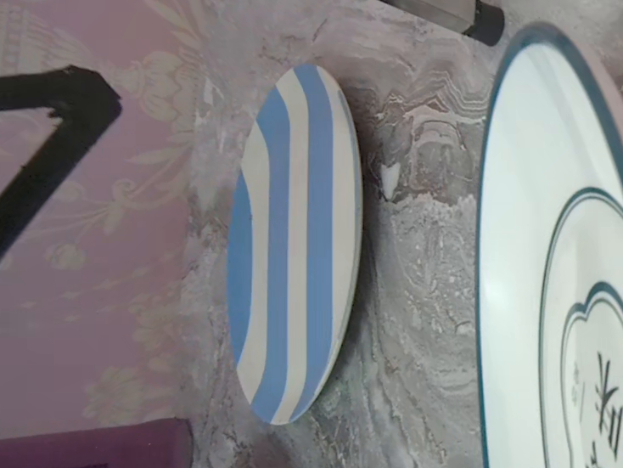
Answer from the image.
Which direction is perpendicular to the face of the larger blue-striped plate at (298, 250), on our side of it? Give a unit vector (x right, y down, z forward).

(-0.94, -0.08, -0.33)

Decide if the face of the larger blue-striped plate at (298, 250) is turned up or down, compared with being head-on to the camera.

Up

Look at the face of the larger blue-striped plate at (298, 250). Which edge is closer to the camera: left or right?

Right

